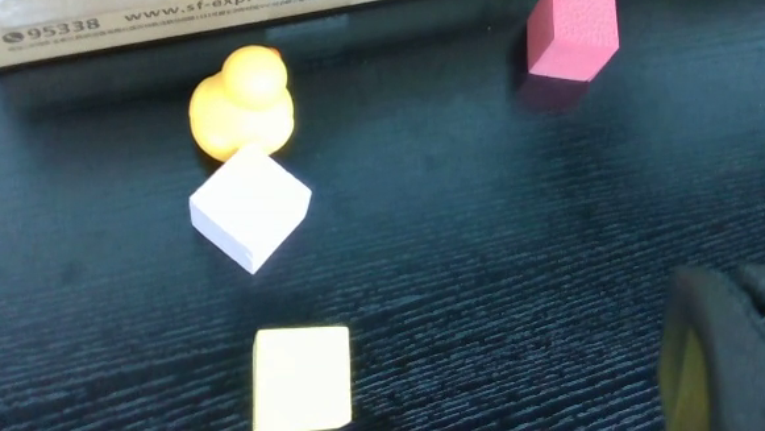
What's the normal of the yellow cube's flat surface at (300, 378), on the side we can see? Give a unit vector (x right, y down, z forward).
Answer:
x=0.14, y=-0.31, z=-0.94
